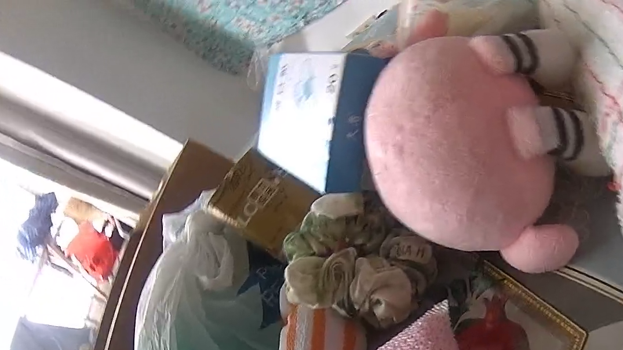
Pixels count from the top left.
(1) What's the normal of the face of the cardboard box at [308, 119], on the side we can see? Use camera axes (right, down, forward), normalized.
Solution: x=-0.90, y=0.04, z=-0.44
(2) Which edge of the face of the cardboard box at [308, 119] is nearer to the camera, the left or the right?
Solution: the right edge
